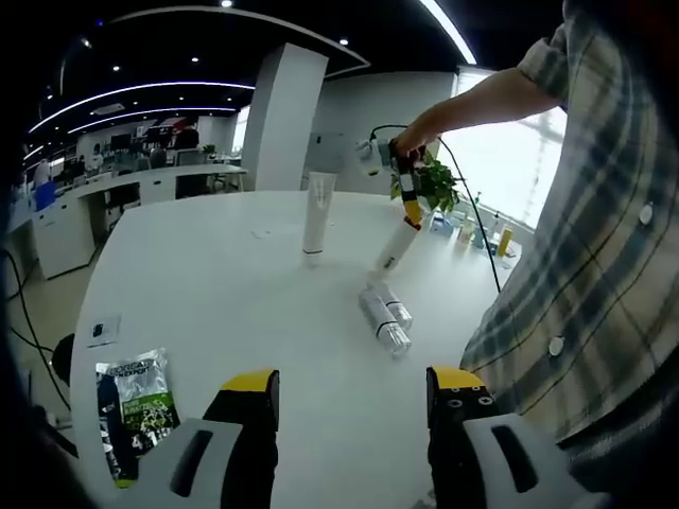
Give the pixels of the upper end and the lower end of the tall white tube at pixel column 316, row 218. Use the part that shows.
column 323, row 172 and column 310, row 264

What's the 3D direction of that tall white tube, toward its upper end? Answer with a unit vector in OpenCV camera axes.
x=0.16, y=-0.92, z=-0.36

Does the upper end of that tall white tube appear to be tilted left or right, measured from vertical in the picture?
Right.

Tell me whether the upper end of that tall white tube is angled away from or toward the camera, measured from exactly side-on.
Toward.

